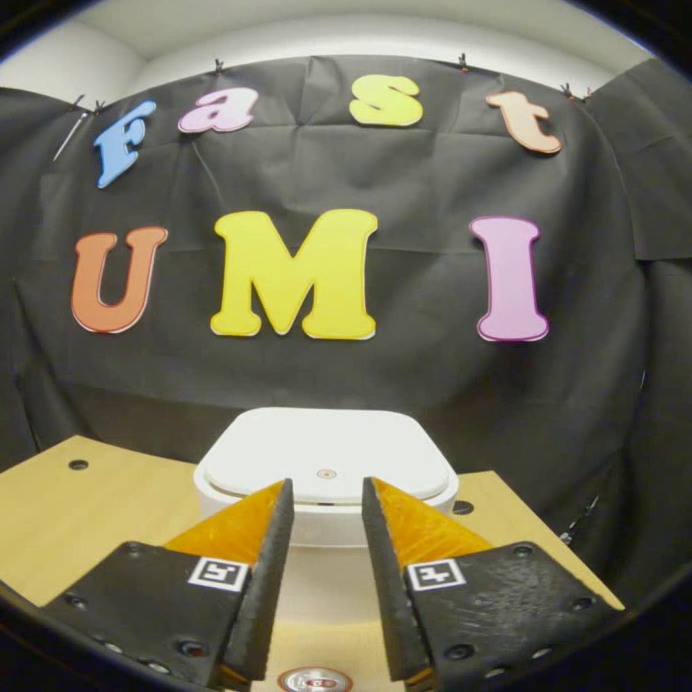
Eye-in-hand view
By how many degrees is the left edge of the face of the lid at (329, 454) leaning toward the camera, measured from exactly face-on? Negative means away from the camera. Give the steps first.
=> Normal (right, down, forward): (0.04, -0.99, -0.15)
Result: 4
